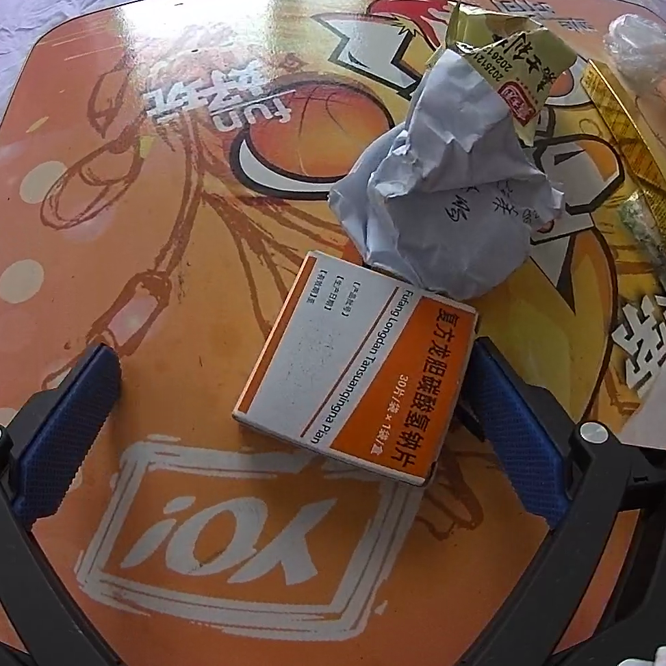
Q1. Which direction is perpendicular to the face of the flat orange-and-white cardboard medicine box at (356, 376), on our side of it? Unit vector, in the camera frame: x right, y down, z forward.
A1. (0.05, -0.32, -0.94)

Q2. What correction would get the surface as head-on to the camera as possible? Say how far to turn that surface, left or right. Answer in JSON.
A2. {"turn": "left", "degrees": 6}

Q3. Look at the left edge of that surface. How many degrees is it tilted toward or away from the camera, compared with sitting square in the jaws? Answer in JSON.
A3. {"direction": "away", "degrees": 3}

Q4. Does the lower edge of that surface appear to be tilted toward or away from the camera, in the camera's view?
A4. toward

